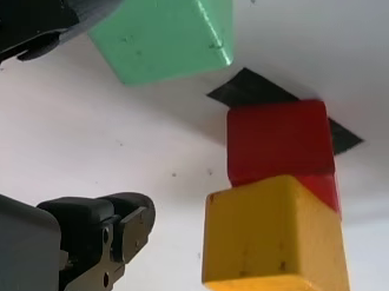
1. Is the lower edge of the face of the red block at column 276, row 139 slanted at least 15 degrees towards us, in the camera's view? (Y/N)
Y
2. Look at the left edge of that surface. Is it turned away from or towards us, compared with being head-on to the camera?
Away from us.
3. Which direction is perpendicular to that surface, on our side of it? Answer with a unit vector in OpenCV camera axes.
(-0.25, -0.59, -0.77)
